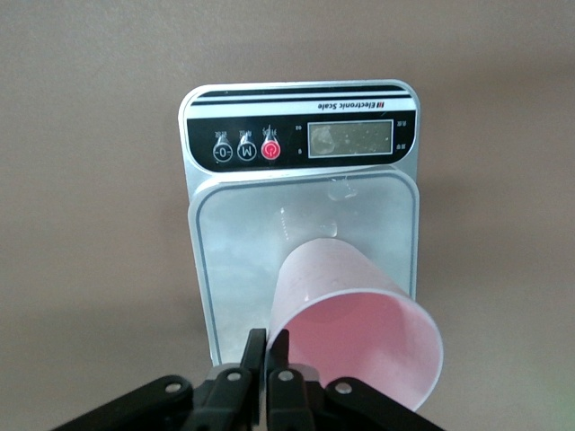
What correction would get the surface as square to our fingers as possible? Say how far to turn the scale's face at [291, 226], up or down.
Turn it 10 degrees up

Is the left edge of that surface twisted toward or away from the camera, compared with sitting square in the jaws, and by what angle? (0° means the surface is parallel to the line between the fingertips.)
5 degrees toward

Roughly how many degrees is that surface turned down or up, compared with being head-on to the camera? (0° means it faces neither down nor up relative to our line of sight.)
16 degrees down

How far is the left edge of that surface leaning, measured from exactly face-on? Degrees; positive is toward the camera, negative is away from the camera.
5

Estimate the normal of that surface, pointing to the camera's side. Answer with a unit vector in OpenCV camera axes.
(0.08, 0.24, -0.97)

